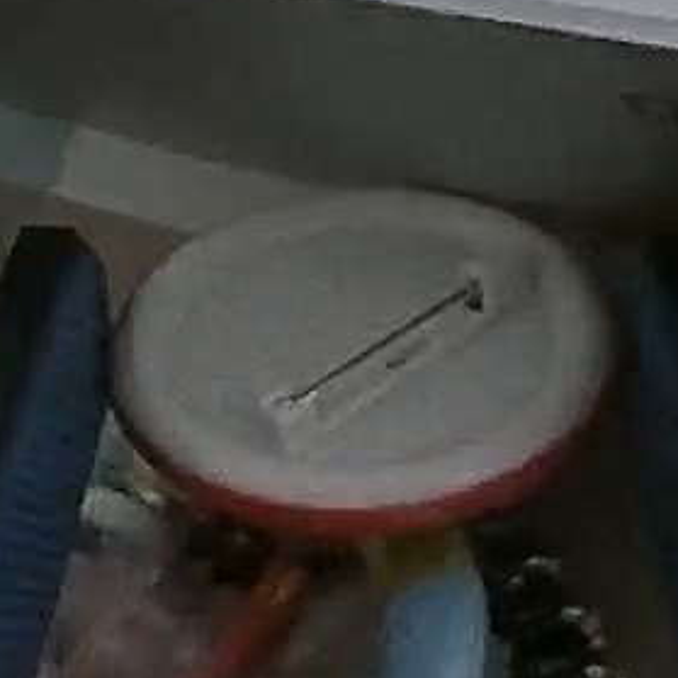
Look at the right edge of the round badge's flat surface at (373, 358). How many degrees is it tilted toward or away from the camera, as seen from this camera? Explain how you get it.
Normal (right, down, forward): (-0.07, -0.74, -0.67)
Result: toward by 4 deg
